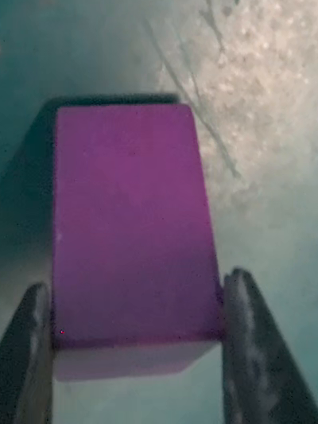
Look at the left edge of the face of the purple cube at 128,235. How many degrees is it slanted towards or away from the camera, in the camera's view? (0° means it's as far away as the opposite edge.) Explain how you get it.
Normal (right, down, forward): (0.09, -0.33, -0.94)
Result: towards the camera by 2 degrees
